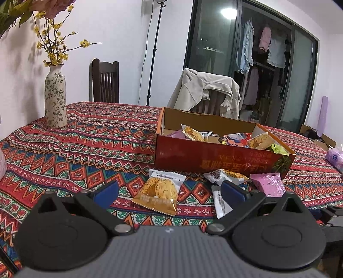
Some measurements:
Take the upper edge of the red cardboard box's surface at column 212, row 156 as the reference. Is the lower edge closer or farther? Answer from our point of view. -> farther
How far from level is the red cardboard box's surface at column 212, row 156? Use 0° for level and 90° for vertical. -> 87°
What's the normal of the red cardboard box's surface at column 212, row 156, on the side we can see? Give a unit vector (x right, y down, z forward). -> x=-0.01, y=0.45, z=-0.89
